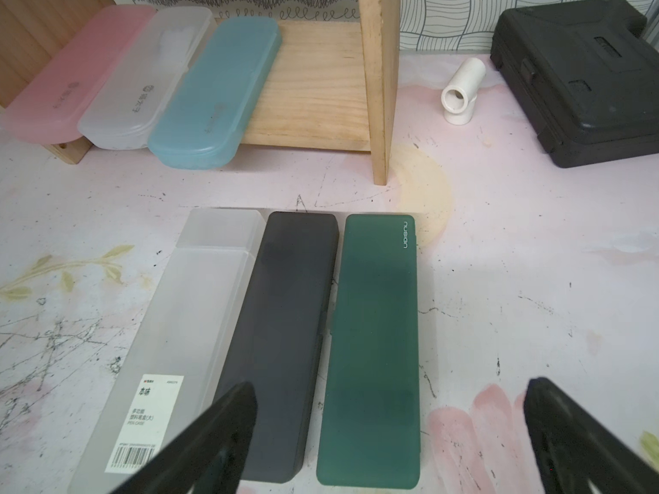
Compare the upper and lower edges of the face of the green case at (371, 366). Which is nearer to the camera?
lower

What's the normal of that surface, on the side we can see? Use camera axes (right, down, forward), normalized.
[-0.21, -0.48, -0.85]

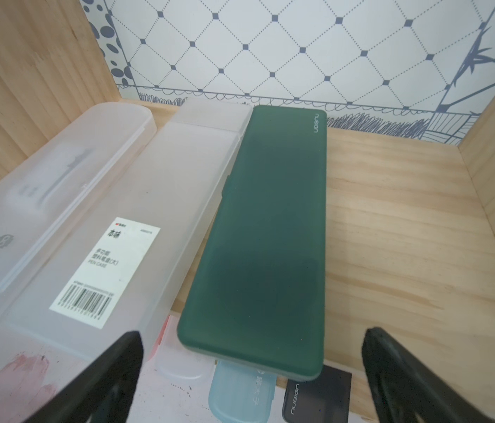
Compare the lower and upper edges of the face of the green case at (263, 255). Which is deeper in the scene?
upper

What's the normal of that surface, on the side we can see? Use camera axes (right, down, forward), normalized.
[-0.03, -0.61, -0.79]

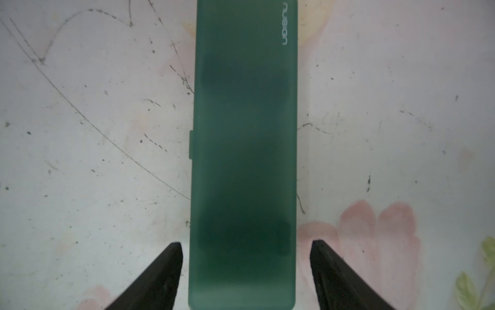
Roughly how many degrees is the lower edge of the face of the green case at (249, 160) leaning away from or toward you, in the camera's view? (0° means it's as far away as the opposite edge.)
0°

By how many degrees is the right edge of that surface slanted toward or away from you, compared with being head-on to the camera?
4° away

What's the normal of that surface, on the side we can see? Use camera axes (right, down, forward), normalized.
[0.05, -0.02, -1.00]

